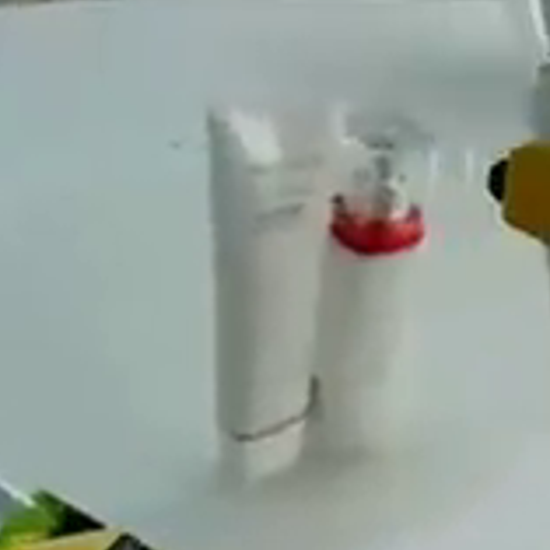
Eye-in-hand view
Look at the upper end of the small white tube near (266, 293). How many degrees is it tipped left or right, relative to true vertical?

2 degrees left.

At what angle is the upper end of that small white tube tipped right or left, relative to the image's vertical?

3 degrees right.

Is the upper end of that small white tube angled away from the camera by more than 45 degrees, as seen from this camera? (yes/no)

No.

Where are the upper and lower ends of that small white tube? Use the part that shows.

(277, 107) and (261, 479)

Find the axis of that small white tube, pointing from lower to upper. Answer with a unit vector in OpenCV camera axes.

[0.05, -0.84, -0.54]

